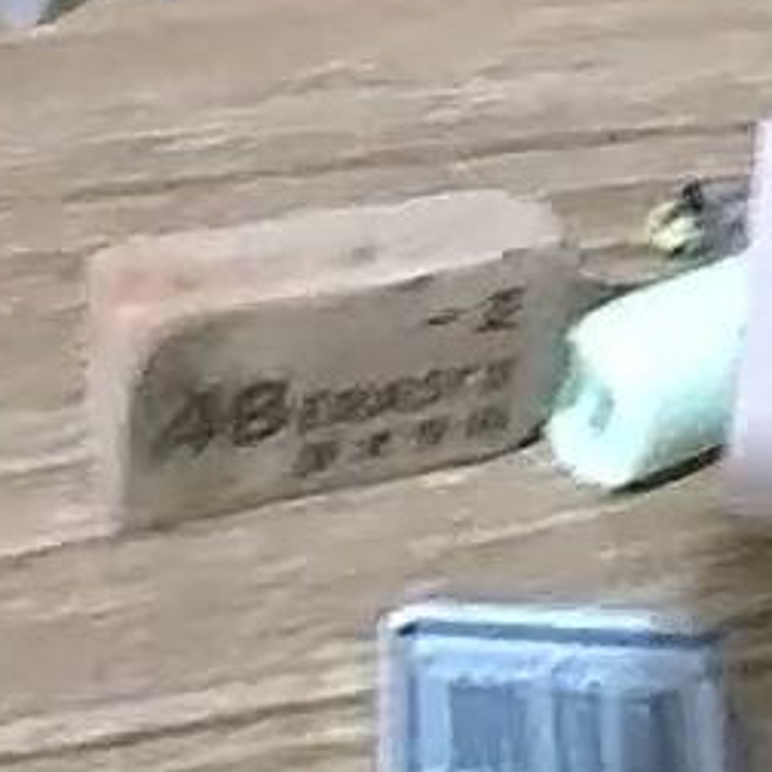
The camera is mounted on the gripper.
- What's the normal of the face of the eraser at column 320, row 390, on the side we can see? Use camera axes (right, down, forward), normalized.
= [0.35, 0.65, -0.67]
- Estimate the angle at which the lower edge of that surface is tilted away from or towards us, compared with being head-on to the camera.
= Away from us by 43°.
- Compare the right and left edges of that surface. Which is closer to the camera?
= The left edge.
